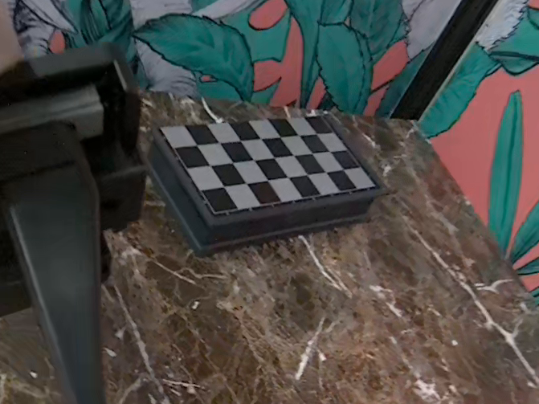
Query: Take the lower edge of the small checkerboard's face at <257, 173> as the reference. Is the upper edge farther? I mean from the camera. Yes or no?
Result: Yes.
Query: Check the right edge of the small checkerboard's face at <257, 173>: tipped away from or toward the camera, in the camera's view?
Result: Away from the camera.
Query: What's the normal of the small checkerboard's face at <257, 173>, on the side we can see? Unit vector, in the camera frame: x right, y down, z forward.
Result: [0.40, -0.72, -0.57]
